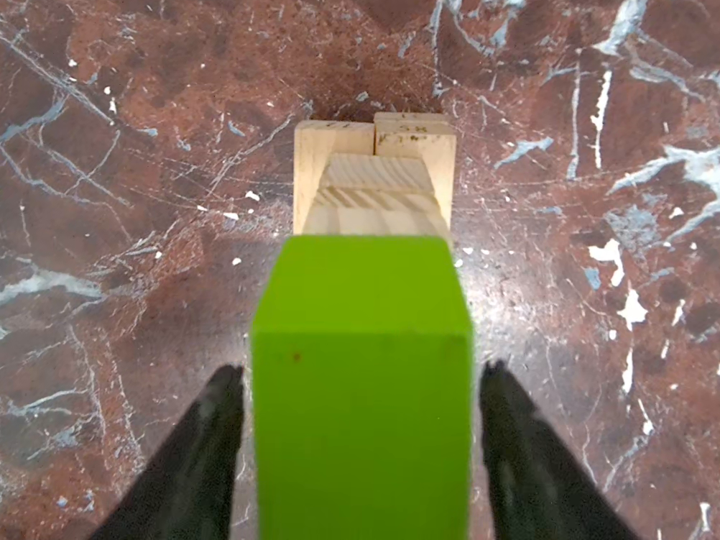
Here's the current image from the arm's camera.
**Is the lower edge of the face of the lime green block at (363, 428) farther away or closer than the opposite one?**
Farther away

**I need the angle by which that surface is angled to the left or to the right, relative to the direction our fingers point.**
To the left by 2 deg

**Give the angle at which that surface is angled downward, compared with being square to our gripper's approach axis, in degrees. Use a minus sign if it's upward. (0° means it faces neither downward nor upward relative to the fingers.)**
-18

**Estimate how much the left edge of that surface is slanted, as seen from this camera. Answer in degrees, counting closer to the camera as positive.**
-1

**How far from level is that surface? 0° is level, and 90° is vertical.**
1 deg

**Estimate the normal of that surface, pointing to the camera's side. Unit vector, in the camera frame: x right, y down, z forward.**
[-0.02, 0.44, -0.90]

